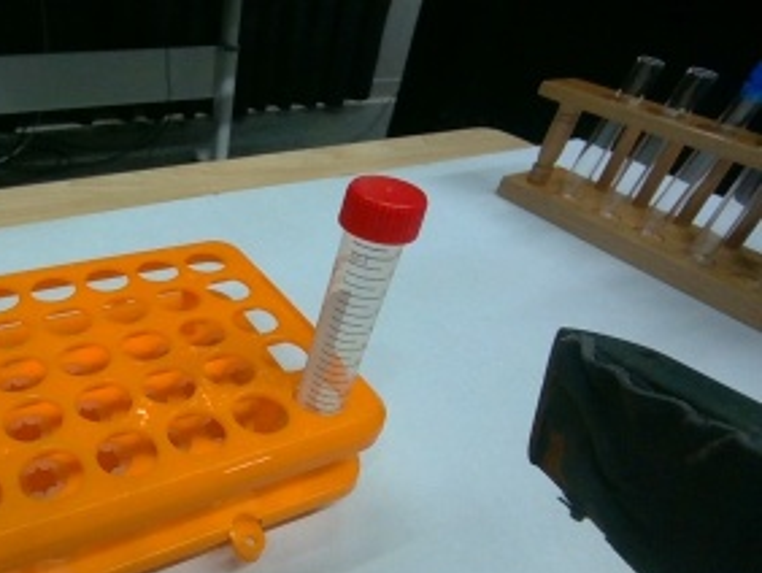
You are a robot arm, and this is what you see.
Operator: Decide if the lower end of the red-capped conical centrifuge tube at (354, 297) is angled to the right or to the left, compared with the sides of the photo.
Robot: To the left.
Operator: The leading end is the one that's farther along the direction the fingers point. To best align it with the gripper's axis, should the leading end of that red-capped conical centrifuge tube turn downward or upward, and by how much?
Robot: Turn it 68° upward.
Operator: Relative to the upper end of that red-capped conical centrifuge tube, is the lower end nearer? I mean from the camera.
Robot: No.
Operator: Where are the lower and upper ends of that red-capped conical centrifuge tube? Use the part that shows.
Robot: (319, 412) and (390, 178)
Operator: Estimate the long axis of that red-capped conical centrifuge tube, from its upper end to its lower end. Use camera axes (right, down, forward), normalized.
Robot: [-0.25, 0.81, 0.53]
